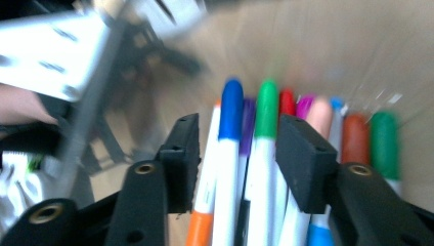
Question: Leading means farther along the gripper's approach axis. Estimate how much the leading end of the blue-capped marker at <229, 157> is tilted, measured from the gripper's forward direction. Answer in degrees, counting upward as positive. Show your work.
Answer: Ends: upper <234, 78>; lower <222, 245>
Axis, lower to upper (right, down, forward): (0.09, -0.97, 0.22)
Fingers: (-0.01, -0.31, 0.95)
Result: 59

